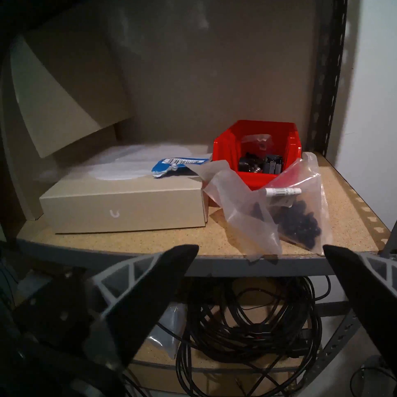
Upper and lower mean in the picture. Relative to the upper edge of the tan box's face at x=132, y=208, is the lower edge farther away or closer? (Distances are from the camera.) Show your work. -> Normal (right, down, forward): [-0.09, 0.45, -0.89]
Result: farther away
